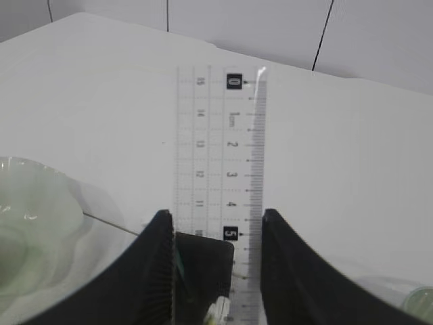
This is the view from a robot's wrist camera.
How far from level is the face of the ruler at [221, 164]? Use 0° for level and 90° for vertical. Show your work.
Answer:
Normal (right, down, forward): [0.16, 0.04, -0.99]
Up: [0.06, -0.74, -0.67]
Result: 50 deg
